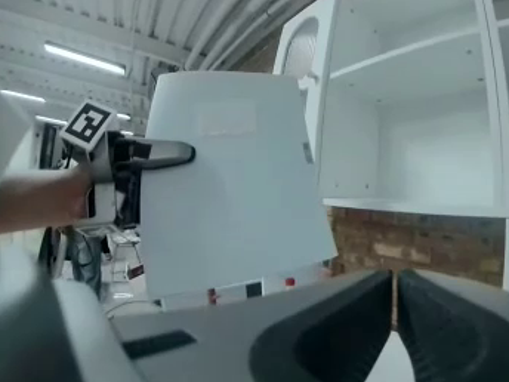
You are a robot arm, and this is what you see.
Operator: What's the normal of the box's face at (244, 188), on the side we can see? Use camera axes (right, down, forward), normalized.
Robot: x=-0.02, y=-0.29, z=-0.96
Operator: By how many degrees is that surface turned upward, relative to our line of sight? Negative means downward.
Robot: 18
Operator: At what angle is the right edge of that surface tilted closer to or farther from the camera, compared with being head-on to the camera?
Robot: 3° closer.
